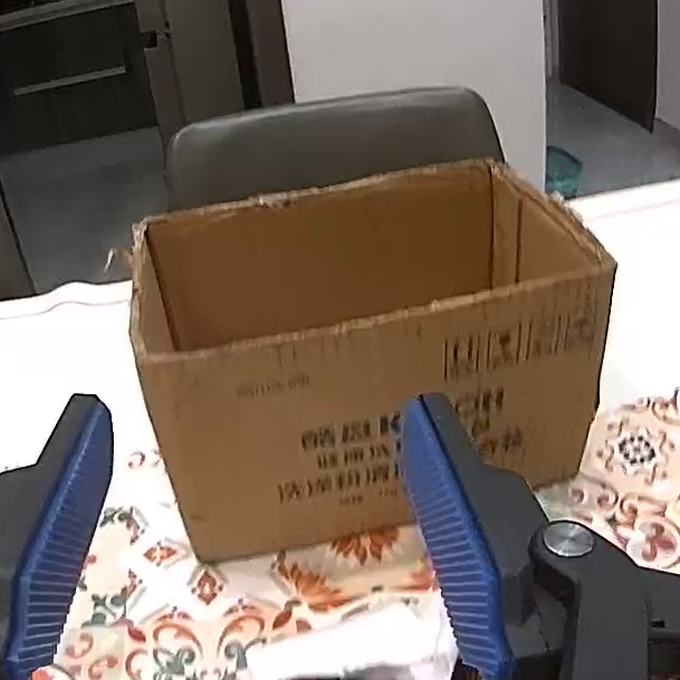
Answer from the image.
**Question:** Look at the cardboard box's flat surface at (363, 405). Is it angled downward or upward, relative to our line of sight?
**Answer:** Downward.

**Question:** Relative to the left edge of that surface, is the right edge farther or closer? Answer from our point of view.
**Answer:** Farther.

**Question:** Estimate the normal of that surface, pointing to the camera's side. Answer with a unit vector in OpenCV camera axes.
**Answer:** x=0.21, y=0.58, z=-0.79

